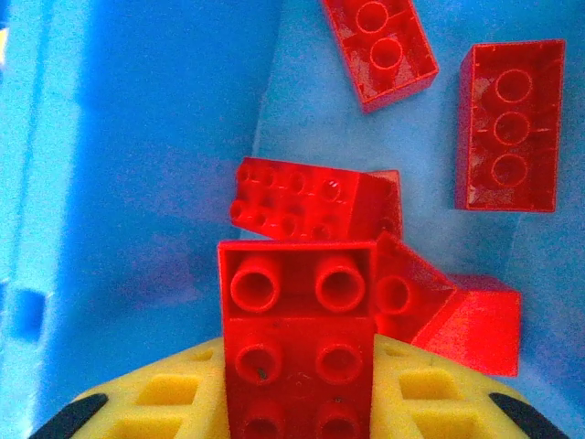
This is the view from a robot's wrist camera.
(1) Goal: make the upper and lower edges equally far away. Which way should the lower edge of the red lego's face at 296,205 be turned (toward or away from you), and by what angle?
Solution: Turn it away from me by 5°.
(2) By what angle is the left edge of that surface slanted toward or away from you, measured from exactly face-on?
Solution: Away from me by 35°.
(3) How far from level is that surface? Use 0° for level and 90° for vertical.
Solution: 25°.
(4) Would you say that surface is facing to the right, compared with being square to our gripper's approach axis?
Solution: No.
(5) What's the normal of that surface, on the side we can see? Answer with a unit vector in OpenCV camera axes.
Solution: x=-0.59, y=-0.03, z=-0.81
